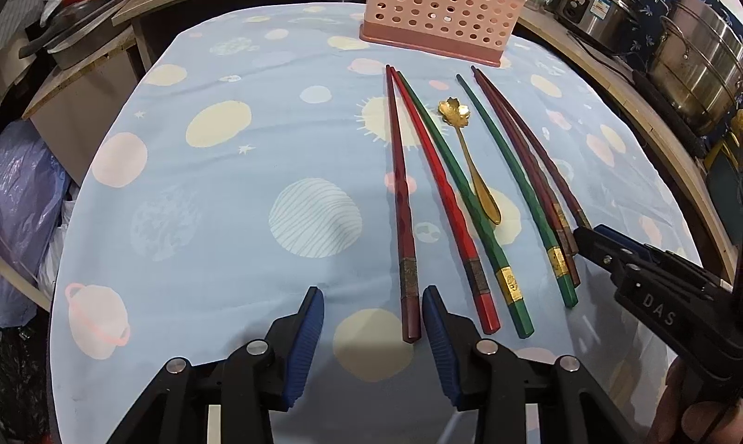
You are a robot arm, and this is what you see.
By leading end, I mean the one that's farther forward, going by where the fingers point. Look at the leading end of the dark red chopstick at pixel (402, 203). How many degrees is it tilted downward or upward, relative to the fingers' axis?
42° up
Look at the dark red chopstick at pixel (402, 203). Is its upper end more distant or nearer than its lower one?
More distant
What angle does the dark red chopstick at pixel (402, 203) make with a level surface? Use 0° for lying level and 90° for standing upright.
0°
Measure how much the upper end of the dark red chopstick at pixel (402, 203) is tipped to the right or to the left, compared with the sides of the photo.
5° left
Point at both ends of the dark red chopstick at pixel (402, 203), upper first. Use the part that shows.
(387, 65) and (412, 342)
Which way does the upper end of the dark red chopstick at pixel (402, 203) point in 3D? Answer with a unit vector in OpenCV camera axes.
[-0.01, -0.85, 0.53]
